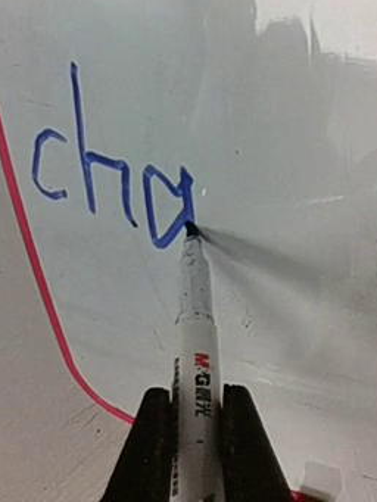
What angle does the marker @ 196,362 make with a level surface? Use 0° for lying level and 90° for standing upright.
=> 24°.
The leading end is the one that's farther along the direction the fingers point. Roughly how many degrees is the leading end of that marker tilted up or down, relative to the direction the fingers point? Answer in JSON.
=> {"direction": "up", "degrees": 1}
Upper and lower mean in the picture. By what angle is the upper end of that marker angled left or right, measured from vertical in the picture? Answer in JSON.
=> {"direction": "left", "degrees": 1}
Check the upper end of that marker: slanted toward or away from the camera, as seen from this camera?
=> Away.
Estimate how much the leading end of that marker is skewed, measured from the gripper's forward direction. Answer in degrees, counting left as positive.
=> 1
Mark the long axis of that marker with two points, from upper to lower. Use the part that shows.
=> 194,222 and 198,501
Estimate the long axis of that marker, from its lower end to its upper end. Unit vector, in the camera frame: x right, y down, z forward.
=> x=0.00, y=-0.63, z=0.78
